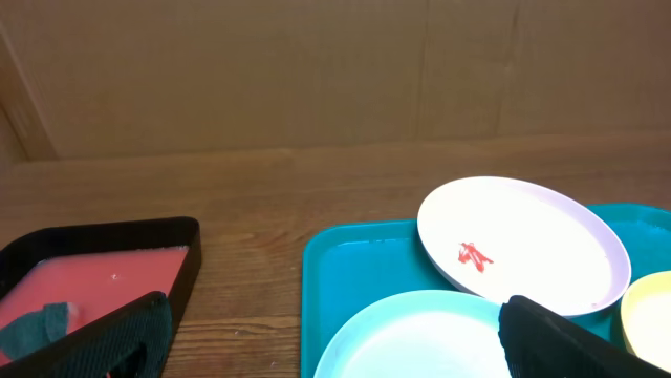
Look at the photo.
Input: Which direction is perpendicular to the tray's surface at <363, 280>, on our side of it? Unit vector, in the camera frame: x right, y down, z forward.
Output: [-0.04, -0.86, -0.51]
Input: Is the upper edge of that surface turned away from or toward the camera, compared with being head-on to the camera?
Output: Away from the camera.
